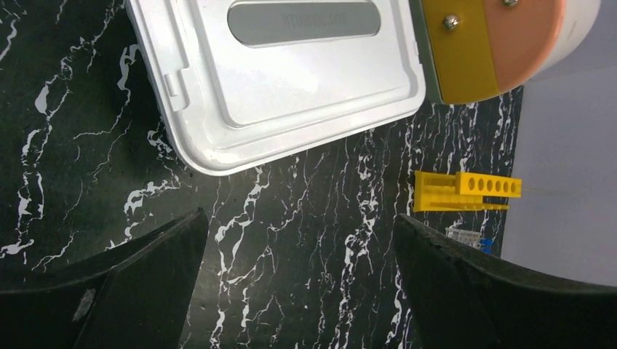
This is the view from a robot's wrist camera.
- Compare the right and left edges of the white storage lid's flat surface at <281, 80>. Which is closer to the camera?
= Left.
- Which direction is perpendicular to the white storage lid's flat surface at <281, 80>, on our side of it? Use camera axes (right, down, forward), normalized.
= [0.57, 0.02, -0.82]
